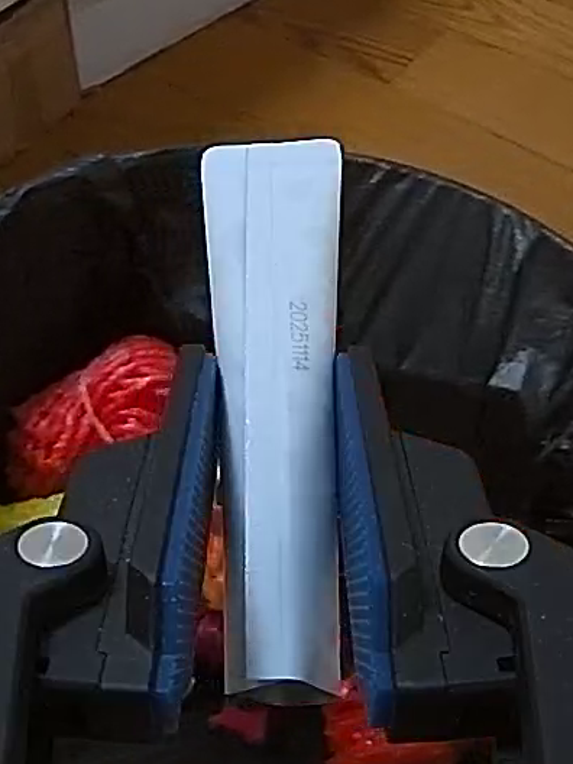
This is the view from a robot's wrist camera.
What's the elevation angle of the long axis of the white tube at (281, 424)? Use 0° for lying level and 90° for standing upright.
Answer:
6°
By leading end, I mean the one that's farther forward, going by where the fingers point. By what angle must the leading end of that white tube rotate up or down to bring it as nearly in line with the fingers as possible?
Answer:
turn it down by 34°
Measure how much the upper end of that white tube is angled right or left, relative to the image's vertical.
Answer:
left by 1°
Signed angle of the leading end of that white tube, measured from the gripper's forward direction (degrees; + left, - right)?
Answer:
1
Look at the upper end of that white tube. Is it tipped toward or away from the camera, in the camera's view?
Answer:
away
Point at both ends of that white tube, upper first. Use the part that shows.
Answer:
(277, 140) and (285, 706)
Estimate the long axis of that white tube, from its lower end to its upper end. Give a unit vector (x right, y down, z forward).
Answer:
[-0.02, -0.90, 0.44]
